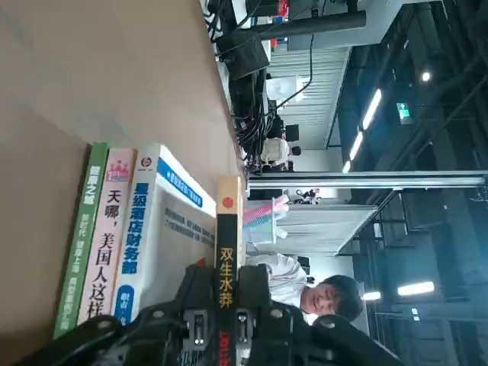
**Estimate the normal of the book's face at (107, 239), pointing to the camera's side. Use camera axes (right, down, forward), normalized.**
[-0.11, -0.32, -0.94]

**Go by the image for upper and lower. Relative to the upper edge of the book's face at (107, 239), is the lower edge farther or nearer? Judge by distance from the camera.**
Nearer

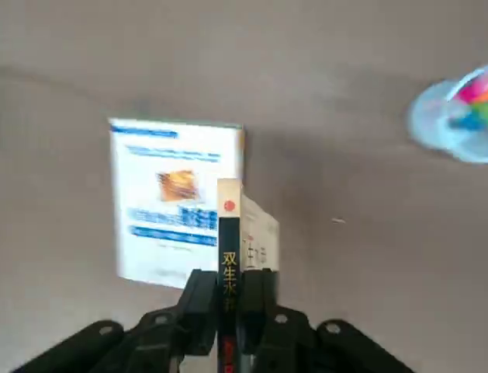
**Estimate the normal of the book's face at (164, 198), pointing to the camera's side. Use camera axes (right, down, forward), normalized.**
[-0.20, 0.24, -0.95]

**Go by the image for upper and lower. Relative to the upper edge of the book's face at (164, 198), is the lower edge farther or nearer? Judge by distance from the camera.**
Farther

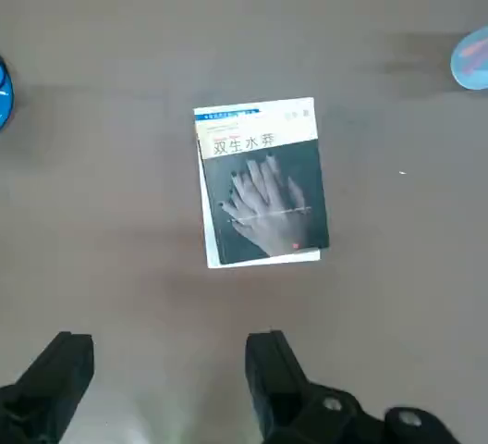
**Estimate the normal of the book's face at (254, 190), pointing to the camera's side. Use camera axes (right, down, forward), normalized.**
[0.06, 0.16, -0.99]

